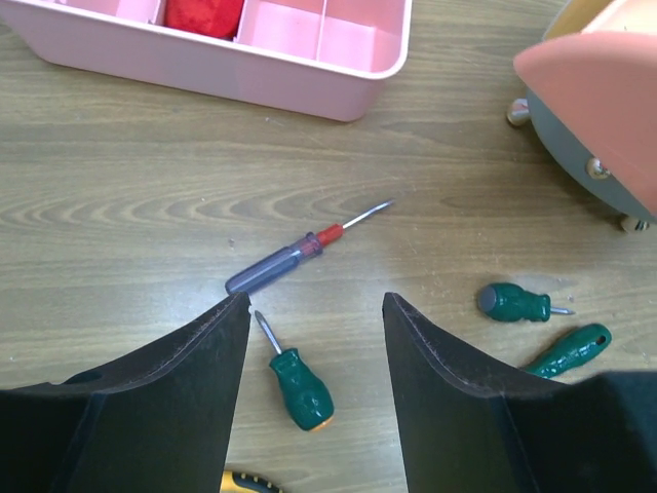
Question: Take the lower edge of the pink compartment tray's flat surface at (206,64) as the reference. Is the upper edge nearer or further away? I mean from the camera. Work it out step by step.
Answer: Normal (right, down, forward): [-0.14, 0.98, -0.14]
Result: nearer

